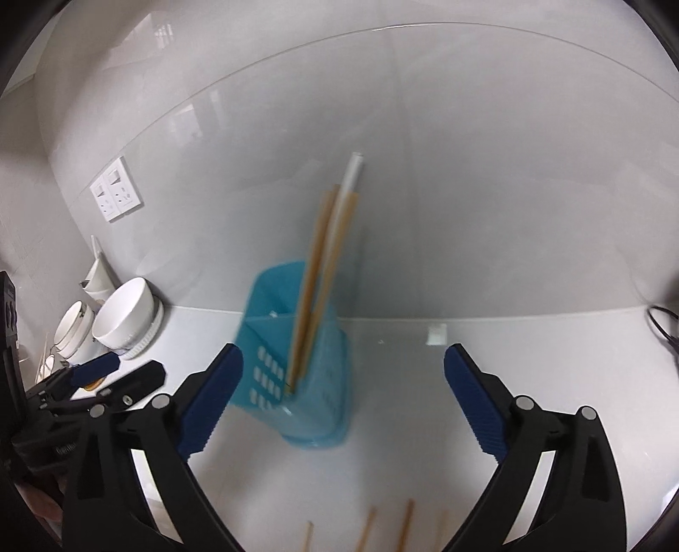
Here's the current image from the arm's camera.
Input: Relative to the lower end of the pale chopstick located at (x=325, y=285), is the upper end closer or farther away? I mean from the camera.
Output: Closer
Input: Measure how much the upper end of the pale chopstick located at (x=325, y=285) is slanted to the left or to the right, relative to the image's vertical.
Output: Right by 16°
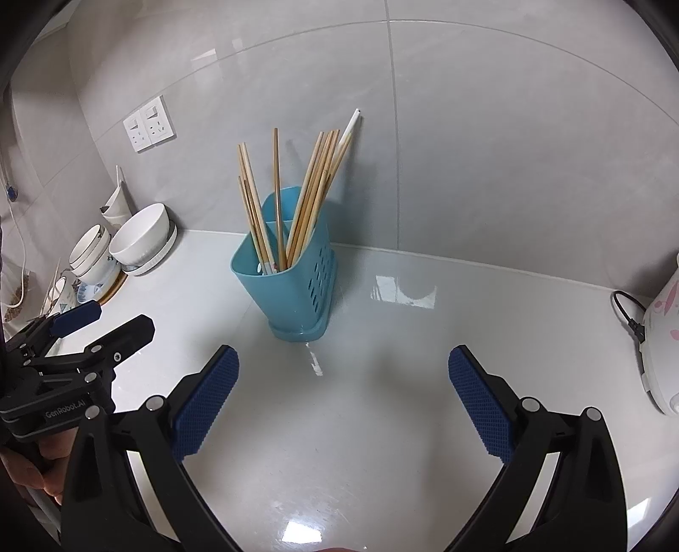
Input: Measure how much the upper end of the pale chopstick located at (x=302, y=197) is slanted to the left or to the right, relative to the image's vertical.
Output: Right by 16°
